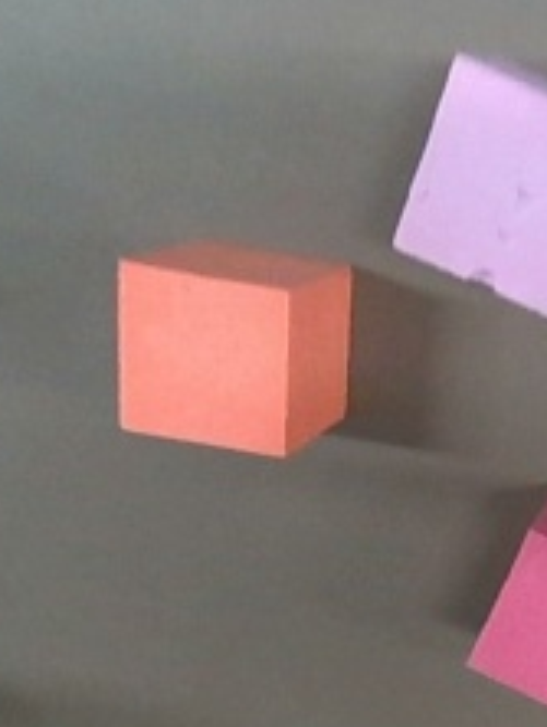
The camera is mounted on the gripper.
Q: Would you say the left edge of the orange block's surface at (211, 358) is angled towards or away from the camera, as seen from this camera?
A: Away from the camera.
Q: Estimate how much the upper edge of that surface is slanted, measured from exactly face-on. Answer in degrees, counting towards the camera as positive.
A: 14
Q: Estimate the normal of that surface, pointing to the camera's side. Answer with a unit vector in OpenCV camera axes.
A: [-0.38, 0.22, -0.90]
